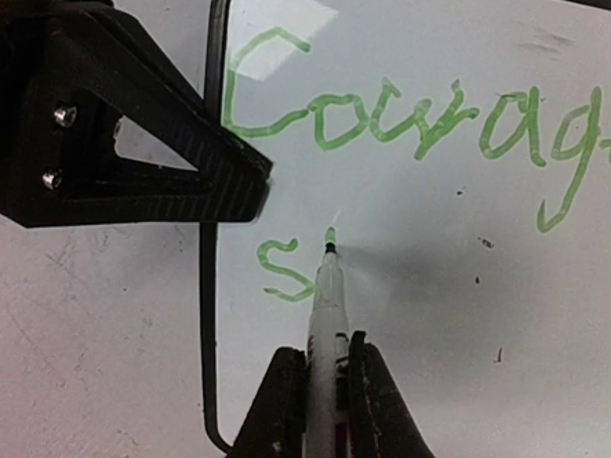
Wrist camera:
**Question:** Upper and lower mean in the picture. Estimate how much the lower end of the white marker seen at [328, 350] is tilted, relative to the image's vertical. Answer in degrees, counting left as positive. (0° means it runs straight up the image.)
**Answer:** 1

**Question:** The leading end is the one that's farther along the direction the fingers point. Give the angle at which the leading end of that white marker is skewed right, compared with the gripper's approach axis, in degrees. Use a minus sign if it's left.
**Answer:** 2

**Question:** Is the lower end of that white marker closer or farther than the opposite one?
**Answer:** Closer.

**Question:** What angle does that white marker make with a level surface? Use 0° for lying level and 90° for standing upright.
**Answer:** 35°.

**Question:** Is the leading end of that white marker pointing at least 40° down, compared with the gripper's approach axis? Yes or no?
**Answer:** No.

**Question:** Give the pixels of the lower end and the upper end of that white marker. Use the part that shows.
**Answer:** [325, 457] and [330, 243]

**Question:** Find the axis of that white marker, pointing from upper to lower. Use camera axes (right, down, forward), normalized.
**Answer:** (-0.06, 0.40, -0.92)

